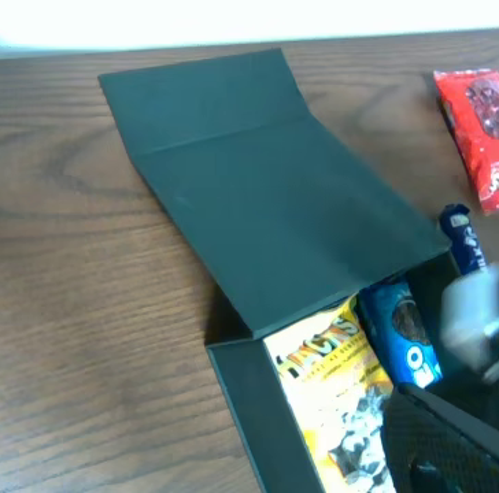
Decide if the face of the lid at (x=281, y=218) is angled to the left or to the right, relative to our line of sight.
right
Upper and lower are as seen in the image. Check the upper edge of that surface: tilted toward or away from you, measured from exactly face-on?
away
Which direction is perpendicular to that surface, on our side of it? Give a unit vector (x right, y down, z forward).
x=0.26, y=-0.63, z=-0.73
